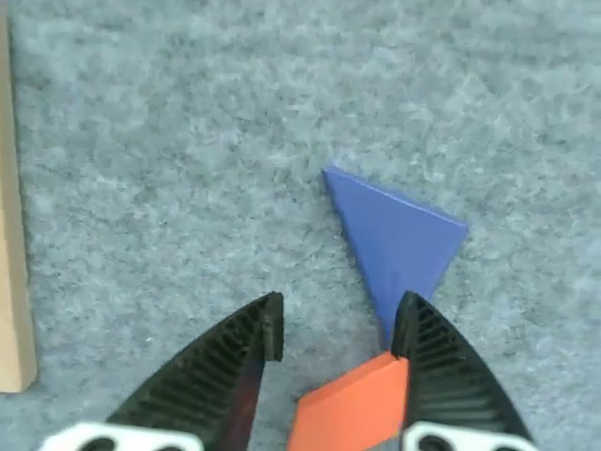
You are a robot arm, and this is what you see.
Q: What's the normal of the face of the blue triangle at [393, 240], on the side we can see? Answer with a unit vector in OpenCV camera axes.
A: x=-0.04, y=0.28, z=-0.96
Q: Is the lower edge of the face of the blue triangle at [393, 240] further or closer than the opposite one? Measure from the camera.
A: Further
